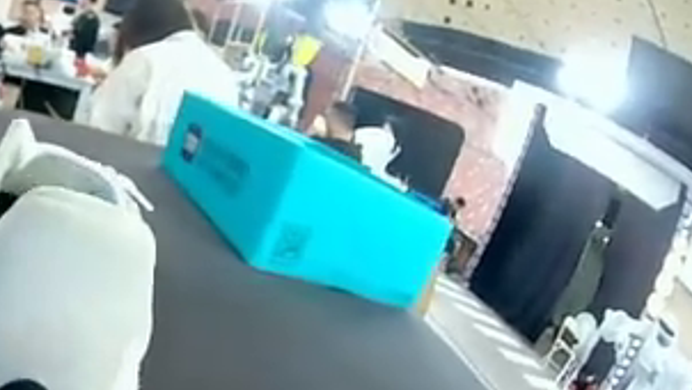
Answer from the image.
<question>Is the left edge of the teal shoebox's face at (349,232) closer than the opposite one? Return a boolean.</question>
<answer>true</answer>
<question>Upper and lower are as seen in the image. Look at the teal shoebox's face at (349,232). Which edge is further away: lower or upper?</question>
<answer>lower</answer>
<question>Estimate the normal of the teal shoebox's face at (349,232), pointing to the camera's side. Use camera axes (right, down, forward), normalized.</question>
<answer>(0.57, 0.38, -0.73)</answer>
